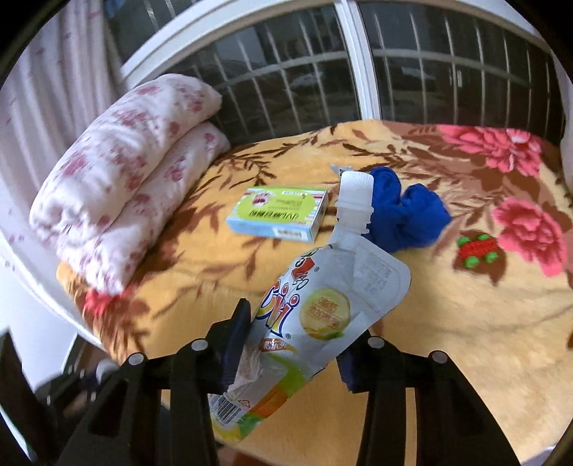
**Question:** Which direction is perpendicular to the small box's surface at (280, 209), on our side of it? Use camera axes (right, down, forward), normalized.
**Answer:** [-0.25, -0.65, -0.72]

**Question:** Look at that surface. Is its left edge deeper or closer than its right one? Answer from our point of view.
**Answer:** Deeper

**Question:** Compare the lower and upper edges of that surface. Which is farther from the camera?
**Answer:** The upper edge

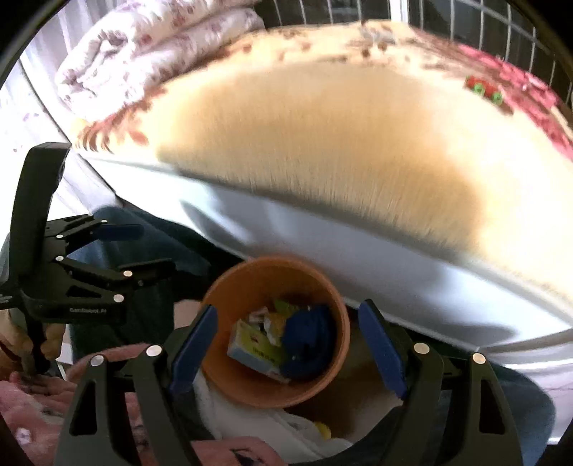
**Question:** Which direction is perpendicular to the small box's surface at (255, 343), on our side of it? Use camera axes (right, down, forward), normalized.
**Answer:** [0.59, -0.78, -0.21]

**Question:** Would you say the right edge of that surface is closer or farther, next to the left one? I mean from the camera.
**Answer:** Farther

